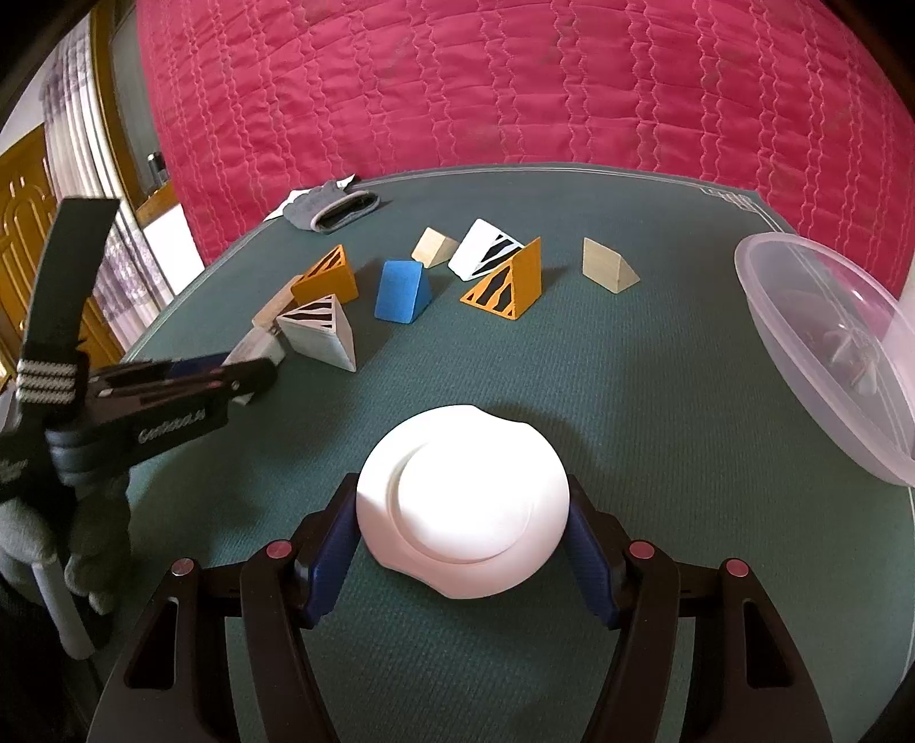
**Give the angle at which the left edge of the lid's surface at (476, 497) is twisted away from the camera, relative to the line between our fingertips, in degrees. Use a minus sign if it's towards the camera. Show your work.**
Normal (right, down, forward): x=-0.14, y=-0.59, z=-0.80
Line between the fingertips: x=1.00, y=0.00, z=0.00
Result: 8

